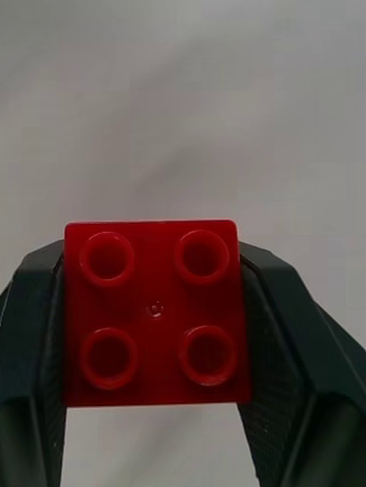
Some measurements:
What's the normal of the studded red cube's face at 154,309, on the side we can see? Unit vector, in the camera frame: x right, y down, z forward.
[0.12, -0.14, -0.98]
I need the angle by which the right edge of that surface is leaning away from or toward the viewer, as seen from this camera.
3° away.
